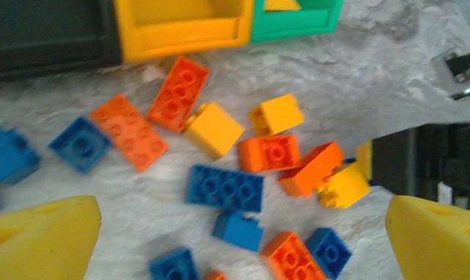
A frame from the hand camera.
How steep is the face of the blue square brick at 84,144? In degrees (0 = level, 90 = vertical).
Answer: 4°
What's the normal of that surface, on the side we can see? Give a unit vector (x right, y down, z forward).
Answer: x=0.41, y=-0.16, z=-0.90
